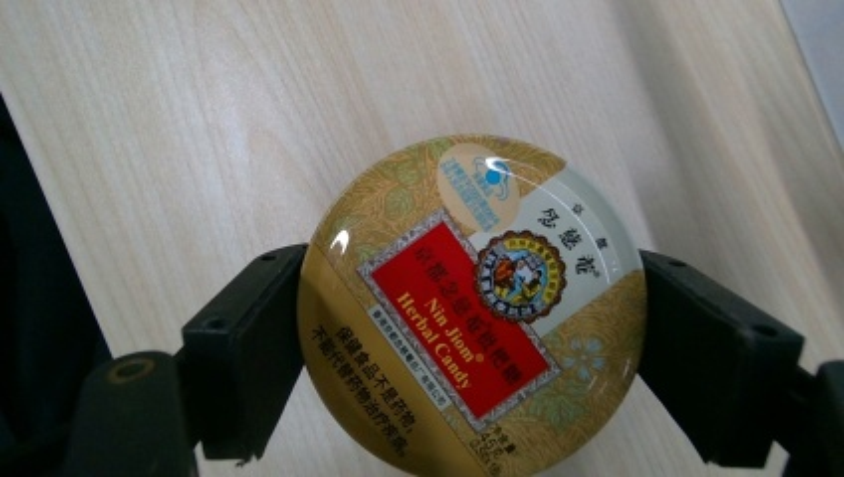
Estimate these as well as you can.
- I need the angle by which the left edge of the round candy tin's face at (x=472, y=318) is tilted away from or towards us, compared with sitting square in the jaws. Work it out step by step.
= Normal (right, down, forward): x=0.01, y=0.00, z=-1.00
Line between the fingertips: x=1.00, y=0.01, z=0.01
Result: 0 deg
